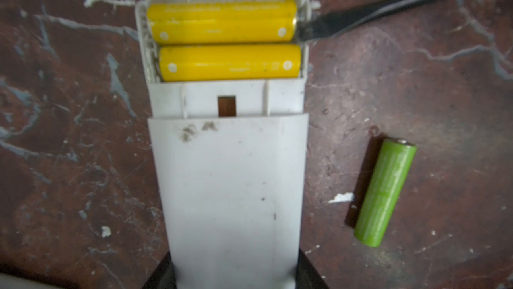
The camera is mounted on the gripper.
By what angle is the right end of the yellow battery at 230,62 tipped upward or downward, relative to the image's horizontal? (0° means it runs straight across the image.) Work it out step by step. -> Ends: right 301,59; left 159,65
Result: Up by 3 degrees
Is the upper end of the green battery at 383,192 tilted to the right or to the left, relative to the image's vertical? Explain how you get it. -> Ends: upper 401,138; lower 365,244
Result: Right
